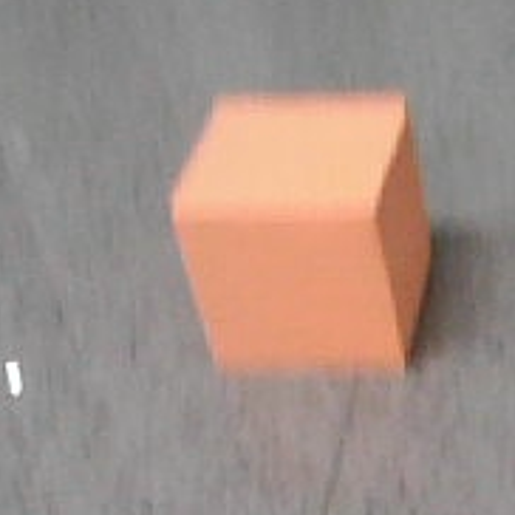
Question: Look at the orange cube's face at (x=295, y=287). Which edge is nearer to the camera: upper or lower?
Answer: upper

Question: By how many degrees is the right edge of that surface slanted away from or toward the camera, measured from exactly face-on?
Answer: toward by 14 degrees

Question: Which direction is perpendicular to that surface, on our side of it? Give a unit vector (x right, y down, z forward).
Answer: x=-0.21, y=0.61, z=-0.76

